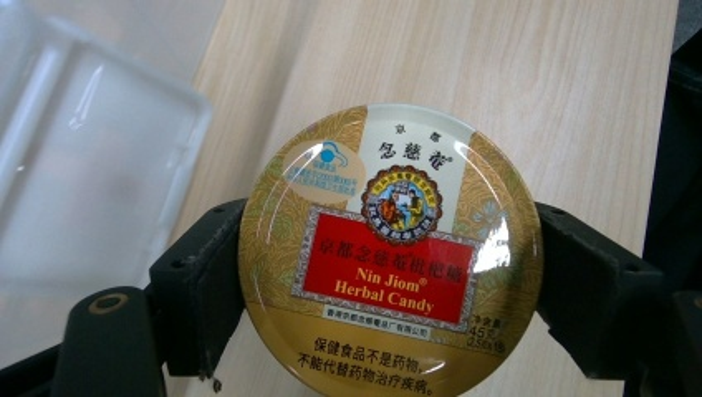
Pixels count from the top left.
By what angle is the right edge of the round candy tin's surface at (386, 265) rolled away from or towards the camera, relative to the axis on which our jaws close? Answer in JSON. {"direction": "towards", "degrees": 1}
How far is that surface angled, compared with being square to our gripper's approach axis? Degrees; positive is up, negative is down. 20
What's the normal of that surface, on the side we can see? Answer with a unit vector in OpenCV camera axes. x=-0.02, y=-0.04, z=-1.00
